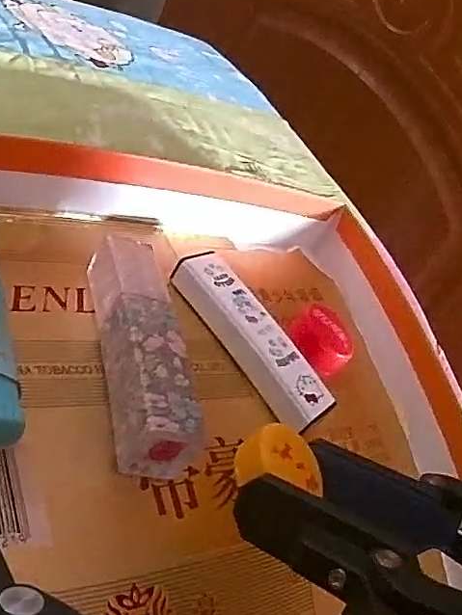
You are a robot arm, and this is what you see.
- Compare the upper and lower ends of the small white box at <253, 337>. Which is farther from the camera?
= upper
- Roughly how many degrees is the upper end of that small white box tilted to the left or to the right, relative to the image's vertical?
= 38 deg left
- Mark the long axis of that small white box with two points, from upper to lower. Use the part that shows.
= <185, 256> and <316, 422>
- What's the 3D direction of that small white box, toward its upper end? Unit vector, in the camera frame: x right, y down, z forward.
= [-0.65, -0.71, 0.26]
